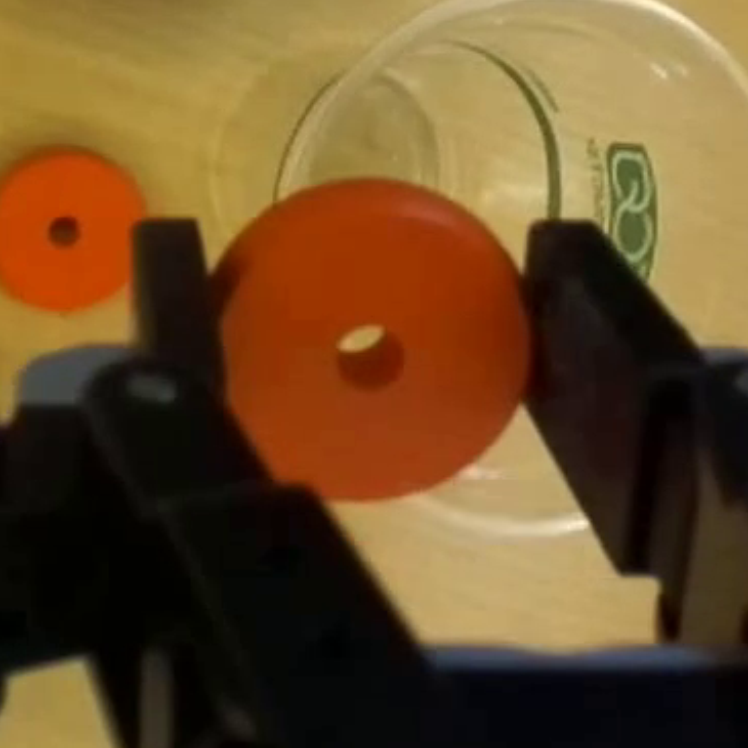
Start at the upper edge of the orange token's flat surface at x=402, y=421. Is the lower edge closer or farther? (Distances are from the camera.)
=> Farther.
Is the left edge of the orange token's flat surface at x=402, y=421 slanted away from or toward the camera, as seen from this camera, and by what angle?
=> 5° toward.
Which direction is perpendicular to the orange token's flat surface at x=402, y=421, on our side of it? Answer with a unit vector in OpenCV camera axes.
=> [0.07, 0.26, -0.96]
